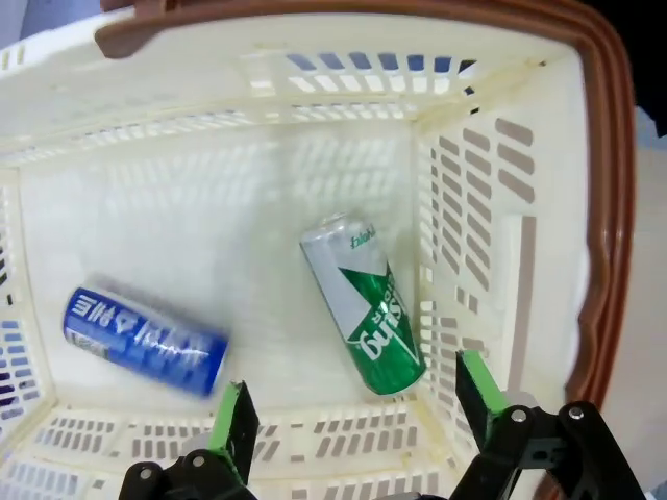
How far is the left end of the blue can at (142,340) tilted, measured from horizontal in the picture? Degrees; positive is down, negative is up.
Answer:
-23
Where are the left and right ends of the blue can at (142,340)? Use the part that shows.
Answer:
(66,306) and (219,370)
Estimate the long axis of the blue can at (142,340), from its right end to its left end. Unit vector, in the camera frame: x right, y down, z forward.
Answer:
[-0.89, -0.39, -0.23]
